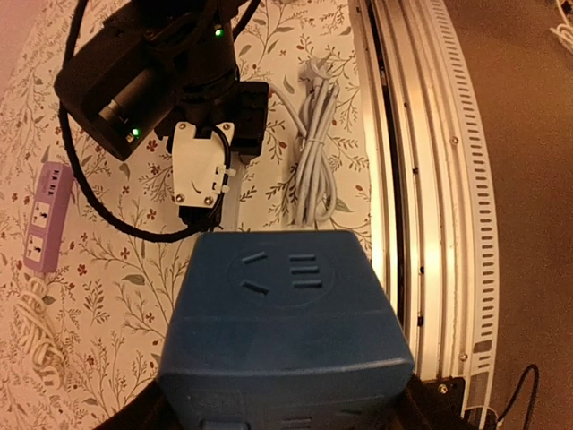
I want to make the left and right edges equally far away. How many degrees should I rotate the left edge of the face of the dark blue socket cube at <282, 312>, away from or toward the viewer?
turn it away from the viewer by 1°
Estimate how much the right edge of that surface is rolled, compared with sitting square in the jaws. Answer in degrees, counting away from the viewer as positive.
1
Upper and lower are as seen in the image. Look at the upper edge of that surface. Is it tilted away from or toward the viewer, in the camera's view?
away from the viewer
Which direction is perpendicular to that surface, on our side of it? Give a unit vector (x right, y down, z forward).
(0.02, -0.87, -0.49)
